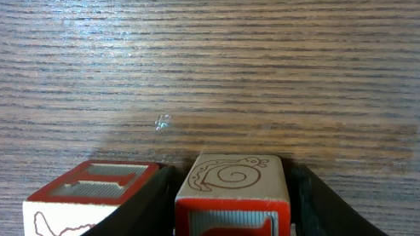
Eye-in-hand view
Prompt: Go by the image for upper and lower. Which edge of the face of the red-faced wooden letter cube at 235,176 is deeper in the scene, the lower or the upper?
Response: The upper edge.

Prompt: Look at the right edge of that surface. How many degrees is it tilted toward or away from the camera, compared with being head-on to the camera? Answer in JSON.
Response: {"direction": "toward", "degrees": 3}

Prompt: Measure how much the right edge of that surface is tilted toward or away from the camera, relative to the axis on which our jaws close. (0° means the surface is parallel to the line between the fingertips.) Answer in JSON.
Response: {"direction": "toward", "degrees": 2}

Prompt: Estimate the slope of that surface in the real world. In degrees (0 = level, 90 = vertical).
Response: 85 degrees.

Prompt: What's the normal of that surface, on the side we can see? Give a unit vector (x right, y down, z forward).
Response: (-0.04, -0.95, -0.30)

